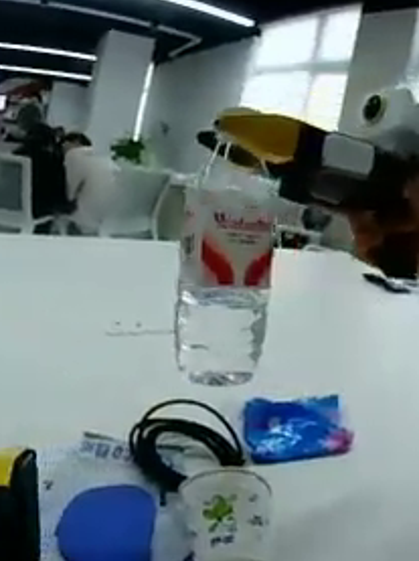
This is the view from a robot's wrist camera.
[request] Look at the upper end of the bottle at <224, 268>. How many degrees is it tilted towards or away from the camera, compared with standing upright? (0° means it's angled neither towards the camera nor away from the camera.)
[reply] 10° away
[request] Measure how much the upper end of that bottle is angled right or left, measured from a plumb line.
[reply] 4° left
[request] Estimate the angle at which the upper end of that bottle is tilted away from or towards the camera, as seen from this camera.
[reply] 6° towards
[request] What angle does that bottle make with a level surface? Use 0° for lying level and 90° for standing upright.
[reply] 80°
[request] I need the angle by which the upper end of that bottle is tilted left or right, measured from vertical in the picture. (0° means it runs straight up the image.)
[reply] 7° right
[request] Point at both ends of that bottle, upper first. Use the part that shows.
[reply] <239, 153> and <212, 384>
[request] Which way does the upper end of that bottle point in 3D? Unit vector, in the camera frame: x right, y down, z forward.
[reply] [0.11, -0.99, -0.12]
